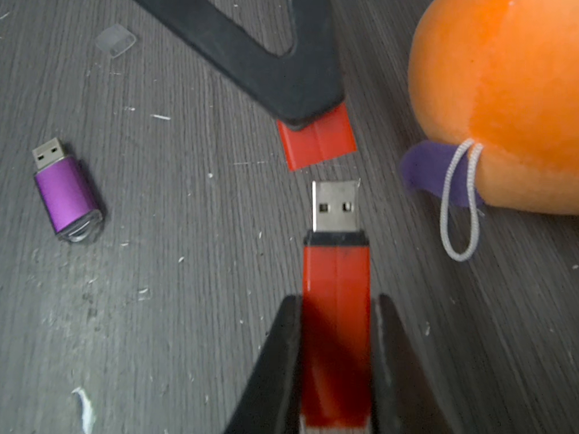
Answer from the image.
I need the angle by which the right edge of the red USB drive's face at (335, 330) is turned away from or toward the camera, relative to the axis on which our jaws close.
0 degrees
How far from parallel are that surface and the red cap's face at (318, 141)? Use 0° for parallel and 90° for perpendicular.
23 degrees
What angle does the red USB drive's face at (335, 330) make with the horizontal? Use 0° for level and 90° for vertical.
19 degrees
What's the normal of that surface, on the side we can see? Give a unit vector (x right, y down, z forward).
(-0.13, 0.03, -0.99)
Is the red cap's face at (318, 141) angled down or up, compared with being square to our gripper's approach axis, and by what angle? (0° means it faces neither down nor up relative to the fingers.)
up by 20 degrees
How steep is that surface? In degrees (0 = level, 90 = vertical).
41 degrees
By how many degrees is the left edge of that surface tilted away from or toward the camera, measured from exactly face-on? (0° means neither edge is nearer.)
toward by 4 degrees
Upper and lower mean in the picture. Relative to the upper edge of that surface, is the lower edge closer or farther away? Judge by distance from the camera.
farther away
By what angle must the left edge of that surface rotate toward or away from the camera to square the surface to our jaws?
turn it away from the camera by 8 degrees
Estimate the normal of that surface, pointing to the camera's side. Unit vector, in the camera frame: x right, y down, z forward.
(0.01, 0.39, -0.92)
